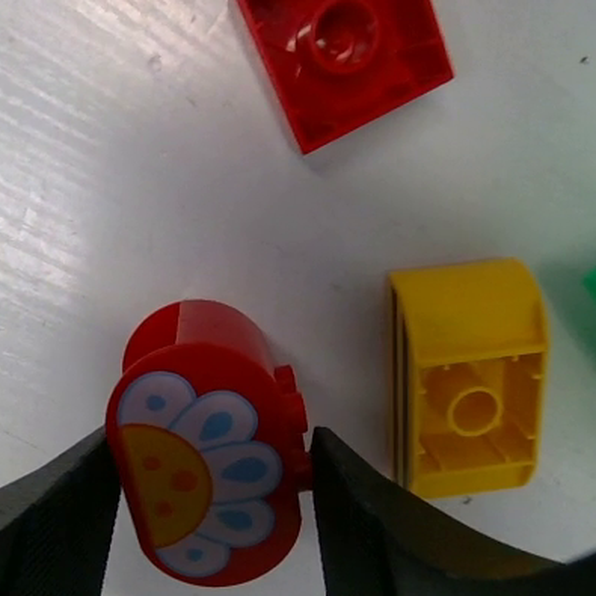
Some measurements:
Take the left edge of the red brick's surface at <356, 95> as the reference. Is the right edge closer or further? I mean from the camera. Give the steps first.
Normal (right, down, forward): (0.13, 0.32, -0.94)
Result: further

